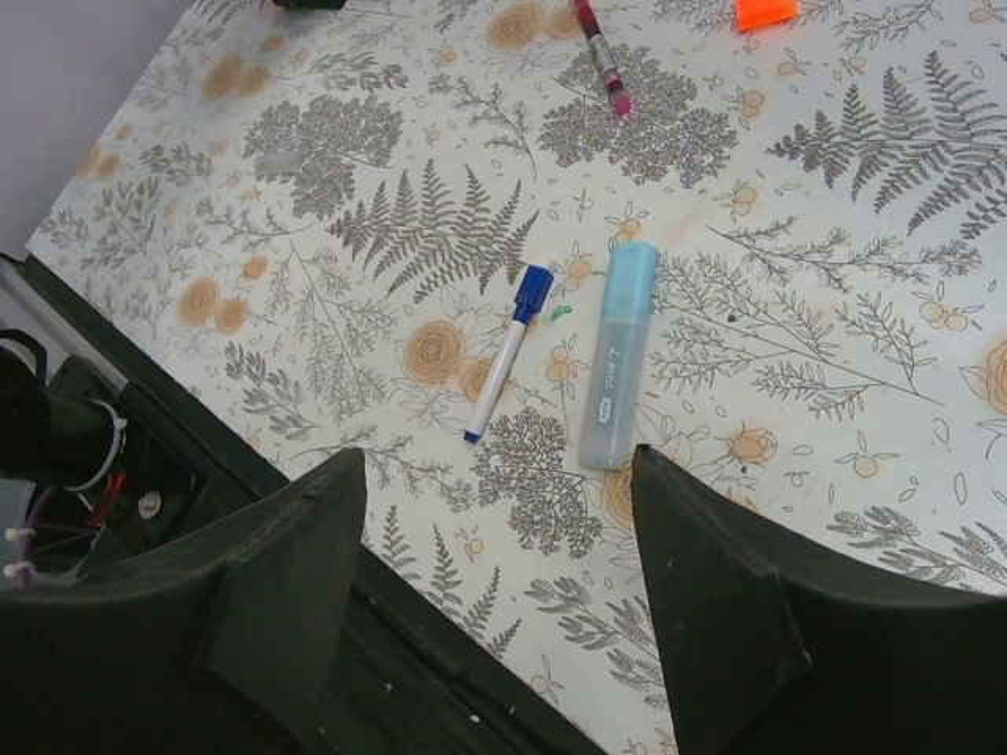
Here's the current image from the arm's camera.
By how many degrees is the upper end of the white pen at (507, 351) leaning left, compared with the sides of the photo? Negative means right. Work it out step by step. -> Ends: upper (546, 259); lower (469, 443)
Result: -23
